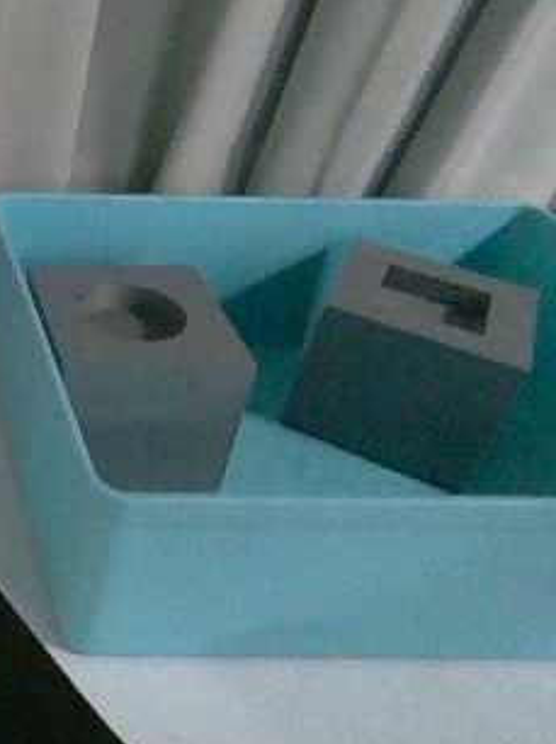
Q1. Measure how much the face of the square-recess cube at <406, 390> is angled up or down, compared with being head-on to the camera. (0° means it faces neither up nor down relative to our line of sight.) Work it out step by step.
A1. Normal (right, down, forward): (-0.22, 0.50, -0.84)
Result: down by 31 degrees

